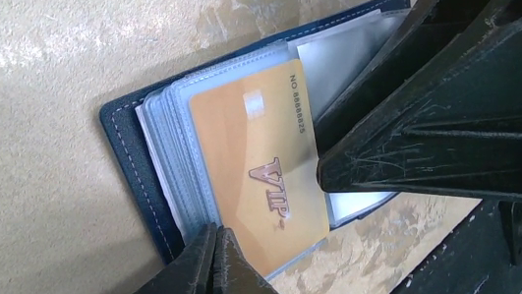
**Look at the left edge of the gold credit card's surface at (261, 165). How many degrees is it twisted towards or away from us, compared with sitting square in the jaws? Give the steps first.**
Normal (right, down, forward): [0.59, 0.13, -0.80]
Line between the fingertips: [1.00, 0.01, 0.08]
Result: 32° towards

